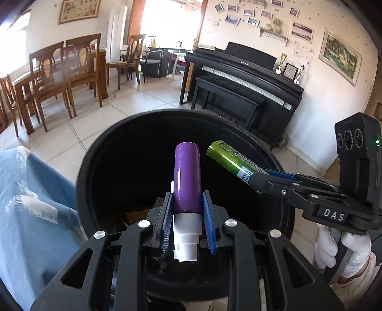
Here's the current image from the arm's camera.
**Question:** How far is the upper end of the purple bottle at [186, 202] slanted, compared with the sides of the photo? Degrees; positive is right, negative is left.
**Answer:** 0

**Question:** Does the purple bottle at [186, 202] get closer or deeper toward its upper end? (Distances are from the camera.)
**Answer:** deeper

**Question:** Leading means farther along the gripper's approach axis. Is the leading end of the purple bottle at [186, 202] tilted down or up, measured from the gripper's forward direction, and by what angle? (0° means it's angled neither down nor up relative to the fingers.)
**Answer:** up by 37 degrees

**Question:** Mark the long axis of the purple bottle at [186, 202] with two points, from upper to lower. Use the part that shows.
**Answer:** [187, 142] and [186, 261]

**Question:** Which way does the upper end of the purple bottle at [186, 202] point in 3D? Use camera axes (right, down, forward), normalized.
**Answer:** x=-0.01, y=-0.78, z=0.63

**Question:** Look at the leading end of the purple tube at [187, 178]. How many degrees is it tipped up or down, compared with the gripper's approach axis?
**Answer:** up by 36 degrees

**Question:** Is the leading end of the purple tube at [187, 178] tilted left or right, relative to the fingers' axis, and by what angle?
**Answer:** right by 2 degrees

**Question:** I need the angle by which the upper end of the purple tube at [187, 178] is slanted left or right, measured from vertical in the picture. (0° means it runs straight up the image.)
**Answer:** right by 2 degrees

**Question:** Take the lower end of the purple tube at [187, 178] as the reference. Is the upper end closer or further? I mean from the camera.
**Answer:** further

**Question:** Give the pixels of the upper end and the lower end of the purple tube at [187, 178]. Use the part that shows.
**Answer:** [188, 142] and [186, 214]

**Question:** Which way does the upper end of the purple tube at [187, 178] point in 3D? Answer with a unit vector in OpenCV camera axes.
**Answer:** x=0.01, y=-0.77, z=0.64

